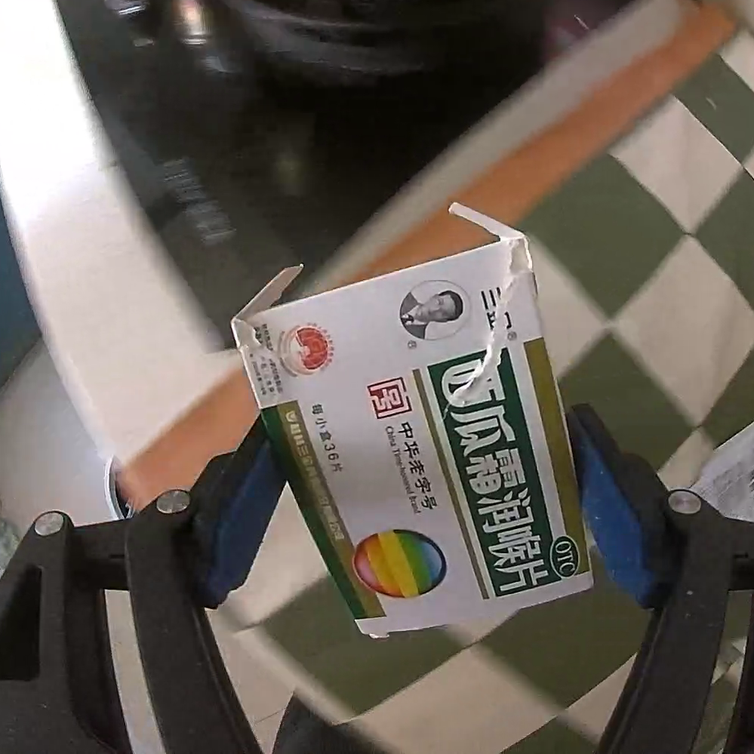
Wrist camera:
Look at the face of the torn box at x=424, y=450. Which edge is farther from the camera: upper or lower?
Lower.
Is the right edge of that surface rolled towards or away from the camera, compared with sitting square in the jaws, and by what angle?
Towards by 4°.
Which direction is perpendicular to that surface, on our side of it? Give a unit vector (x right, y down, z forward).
x=-0.15, y=0.17, z=-0.97
